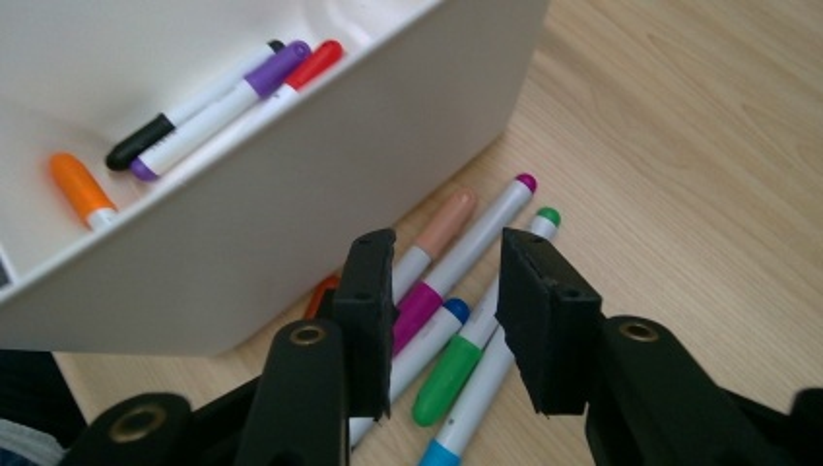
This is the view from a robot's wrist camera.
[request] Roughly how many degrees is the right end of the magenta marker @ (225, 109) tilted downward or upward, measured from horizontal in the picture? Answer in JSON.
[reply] {"direction": "up", "degrees": 37}
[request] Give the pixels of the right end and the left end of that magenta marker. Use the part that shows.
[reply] (308, 47) and (136, 175)
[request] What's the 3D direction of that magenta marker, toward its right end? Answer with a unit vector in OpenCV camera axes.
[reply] x=0.74, y=-0.65, z=0.17
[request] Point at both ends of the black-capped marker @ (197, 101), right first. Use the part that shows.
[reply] (281, 43) and (106, 165)
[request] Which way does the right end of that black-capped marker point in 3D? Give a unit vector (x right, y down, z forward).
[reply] x=0.74, y=-0.64, z=0.21
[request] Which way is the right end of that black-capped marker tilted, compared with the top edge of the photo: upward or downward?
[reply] up
